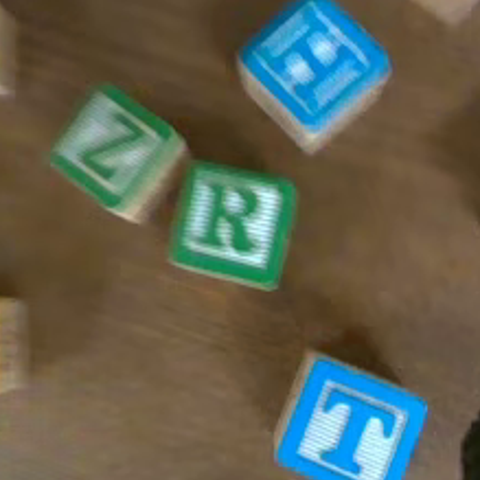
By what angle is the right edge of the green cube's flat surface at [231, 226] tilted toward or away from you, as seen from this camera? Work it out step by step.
Normal (right, down, forward): x=-0.04, y=-0.07, z=-1.00
Result: toward me by 3°
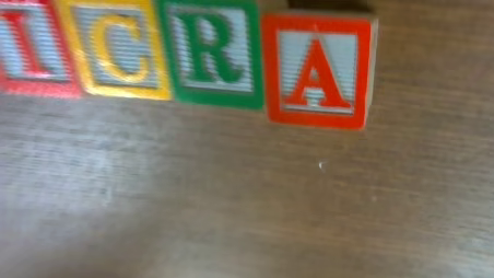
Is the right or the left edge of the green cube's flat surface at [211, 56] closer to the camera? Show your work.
Normal (right, down, forward): x=-0.37, y=0.37, z=-0.85
Result: the right edge
